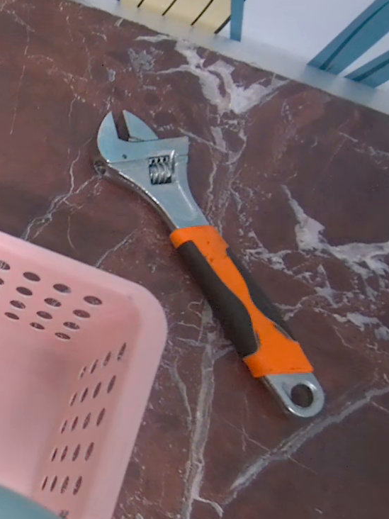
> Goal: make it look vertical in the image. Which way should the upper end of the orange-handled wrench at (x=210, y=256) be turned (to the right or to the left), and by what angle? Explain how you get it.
Ends: upper (x=115, y=107); lower (x=311, y=416)
Result: turn it 32° right
